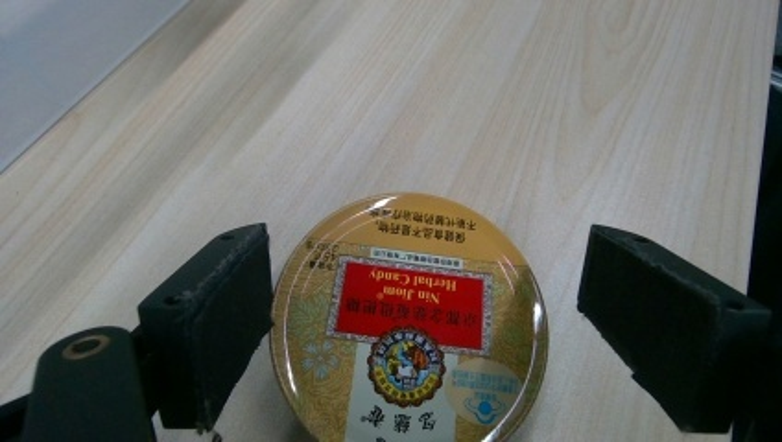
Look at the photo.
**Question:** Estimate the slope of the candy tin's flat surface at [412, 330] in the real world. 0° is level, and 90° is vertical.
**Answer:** 1°.

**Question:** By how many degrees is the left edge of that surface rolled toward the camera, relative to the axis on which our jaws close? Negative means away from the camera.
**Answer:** 4

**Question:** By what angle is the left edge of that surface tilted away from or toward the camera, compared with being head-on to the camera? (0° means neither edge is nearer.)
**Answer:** Toward by 7°.

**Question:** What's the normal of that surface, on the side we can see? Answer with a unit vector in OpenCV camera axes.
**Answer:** [0.07, -0.39, -0.92]

